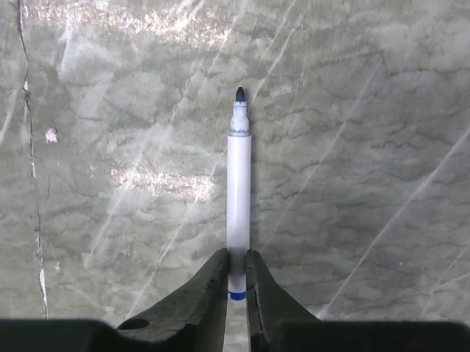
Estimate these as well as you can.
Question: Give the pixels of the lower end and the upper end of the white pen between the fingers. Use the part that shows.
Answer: x=237, y=299 and x=239, y=87

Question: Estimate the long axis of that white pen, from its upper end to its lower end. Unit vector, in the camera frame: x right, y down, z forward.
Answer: [-0.01, 0.97, 0.24]

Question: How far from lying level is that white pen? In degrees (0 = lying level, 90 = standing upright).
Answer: 1°.

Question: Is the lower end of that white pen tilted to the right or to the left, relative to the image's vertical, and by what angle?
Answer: 1° left.

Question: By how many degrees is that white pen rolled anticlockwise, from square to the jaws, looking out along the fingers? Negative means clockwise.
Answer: -2

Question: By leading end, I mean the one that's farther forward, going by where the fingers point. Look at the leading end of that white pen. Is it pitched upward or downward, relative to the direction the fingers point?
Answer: Up.

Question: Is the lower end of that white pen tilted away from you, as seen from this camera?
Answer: Yes.

